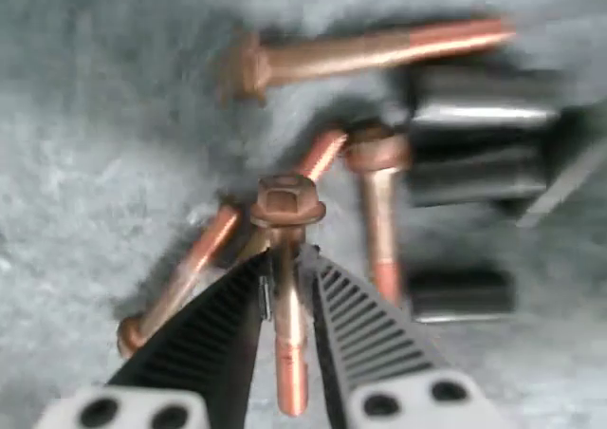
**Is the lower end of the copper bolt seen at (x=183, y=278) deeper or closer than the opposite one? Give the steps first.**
Ends: lower (x=122, y=356); upper (x=237, y=209)
Axis, upper to lower (right, down, forward): x=-0.61, y=0.70, z=0.37
Result: deeper

